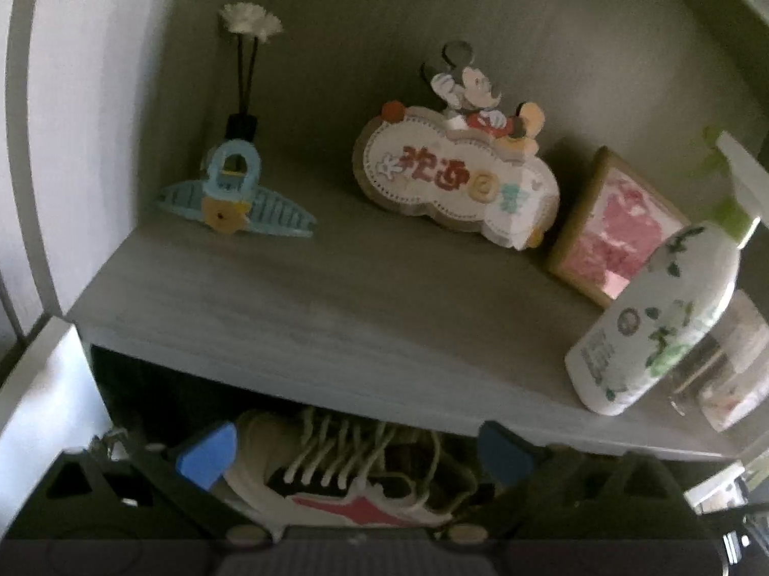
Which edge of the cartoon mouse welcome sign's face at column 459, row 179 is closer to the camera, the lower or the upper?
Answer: upper
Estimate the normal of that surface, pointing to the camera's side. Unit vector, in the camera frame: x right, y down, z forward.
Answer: (0.03, 0.42, -0.91)
